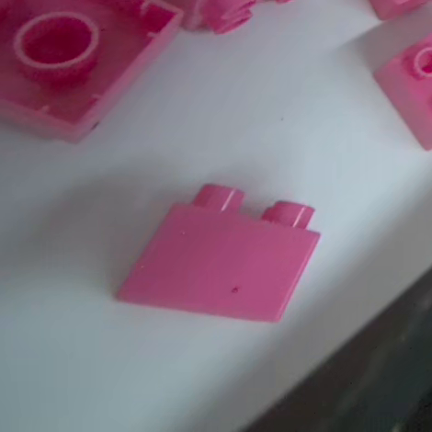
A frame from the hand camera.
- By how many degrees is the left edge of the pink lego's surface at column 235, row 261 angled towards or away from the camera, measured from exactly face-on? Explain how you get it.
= Normal (right, down, forward): [-0.14, 0.00, -0.99]
Result: away from the camera by 6 deg
